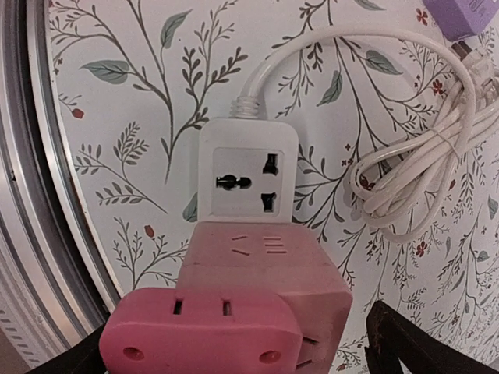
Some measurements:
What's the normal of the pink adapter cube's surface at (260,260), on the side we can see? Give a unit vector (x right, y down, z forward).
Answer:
x=0.05, y=-0.97, z=-0.23
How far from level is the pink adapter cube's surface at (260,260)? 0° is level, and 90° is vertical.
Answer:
89°
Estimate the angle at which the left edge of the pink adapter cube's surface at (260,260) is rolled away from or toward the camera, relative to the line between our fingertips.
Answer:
4° toward the camera
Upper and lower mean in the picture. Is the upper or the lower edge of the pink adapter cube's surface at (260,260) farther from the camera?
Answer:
the upper edge
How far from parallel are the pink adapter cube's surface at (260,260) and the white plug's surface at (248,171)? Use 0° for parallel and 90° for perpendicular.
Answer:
89°
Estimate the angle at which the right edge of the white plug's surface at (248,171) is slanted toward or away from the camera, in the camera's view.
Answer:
7° away from the camera
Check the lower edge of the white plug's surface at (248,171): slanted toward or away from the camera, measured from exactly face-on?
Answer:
away from the camera
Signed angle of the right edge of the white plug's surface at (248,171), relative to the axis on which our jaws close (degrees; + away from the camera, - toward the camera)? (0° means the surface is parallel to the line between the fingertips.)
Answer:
7
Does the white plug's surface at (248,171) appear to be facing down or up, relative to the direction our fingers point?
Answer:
up
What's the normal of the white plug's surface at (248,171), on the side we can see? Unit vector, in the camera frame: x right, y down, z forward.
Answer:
x=0.12, y=0.22, z=-0.97
